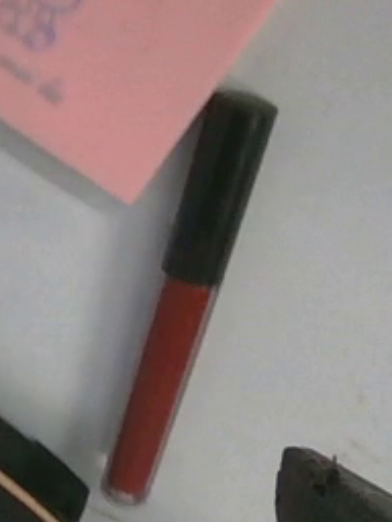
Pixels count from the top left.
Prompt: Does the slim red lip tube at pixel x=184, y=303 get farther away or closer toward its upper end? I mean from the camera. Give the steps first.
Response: Ends: upper x=248, y=92; lower x=123, y=504
Axis, lower to upper (right, down, forward): [0.25, -0.88, -0.41]
Result: Closer.

